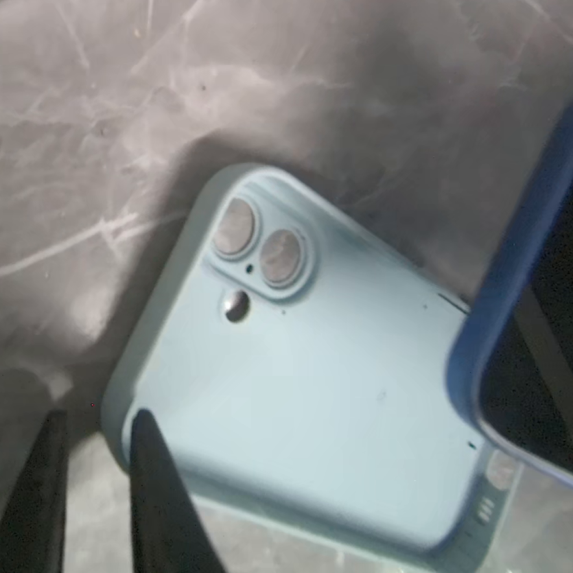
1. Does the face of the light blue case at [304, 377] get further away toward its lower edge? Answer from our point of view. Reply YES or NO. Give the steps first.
Normal (right, down, forward): [0.66, 0.24, -0.71]
Result: YES
